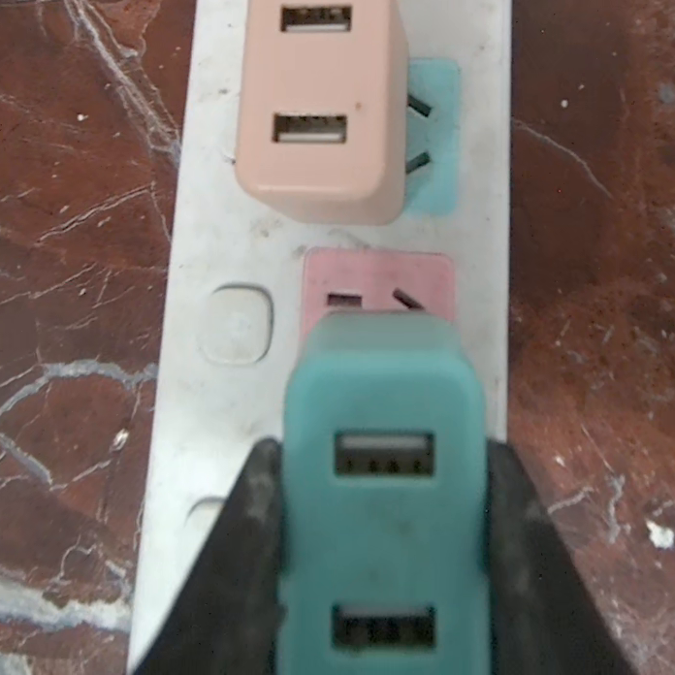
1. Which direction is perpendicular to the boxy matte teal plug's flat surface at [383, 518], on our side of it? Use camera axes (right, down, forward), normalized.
x=-0.07, y=0.15, z=-0.99
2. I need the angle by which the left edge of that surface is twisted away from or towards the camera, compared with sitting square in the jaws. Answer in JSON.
{"direction": "away", "degrees": 2}
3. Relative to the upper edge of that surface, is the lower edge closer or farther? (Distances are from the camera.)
Farther
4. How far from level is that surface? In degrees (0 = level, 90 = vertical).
5 degrees
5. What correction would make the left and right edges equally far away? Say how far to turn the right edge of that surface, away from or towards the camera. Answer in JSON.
{"turn": "none", "degrees": 0}
